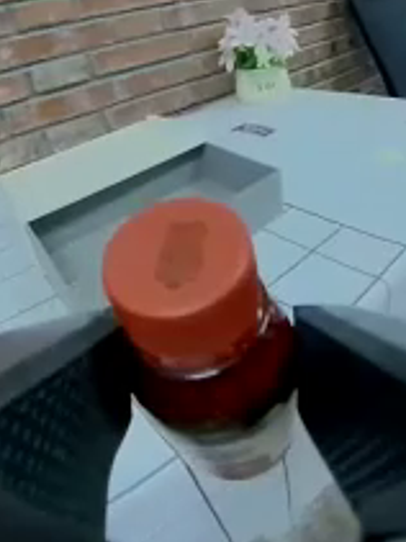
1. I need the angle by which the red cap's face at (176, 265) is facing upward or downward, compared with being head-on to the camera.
32° upward
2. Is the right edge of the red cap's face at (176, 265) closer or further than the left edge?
closer
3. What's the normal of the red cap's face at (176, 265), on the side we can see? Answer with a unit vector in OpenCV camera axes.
[-0.19, -0.51, -0.84]
